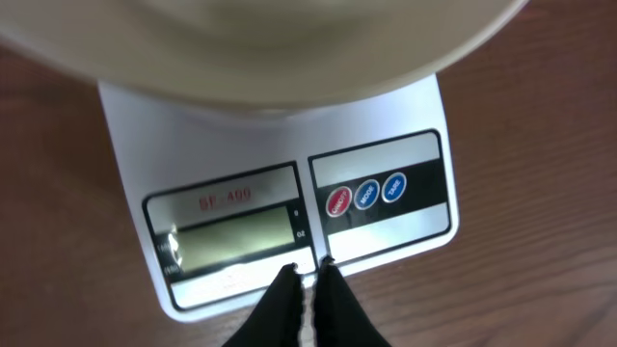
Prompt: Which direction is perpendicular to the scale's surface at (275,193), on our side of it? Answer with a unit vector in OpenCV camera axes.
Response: (0.19, 0.10, -0.98)

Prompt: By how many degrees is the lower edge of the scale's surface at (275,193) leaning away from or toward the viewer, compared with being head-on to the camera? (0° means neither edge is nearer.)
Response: 9 degrees away

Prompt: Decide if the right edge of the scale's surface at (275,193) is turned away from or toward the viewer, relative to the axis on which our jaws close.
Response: away

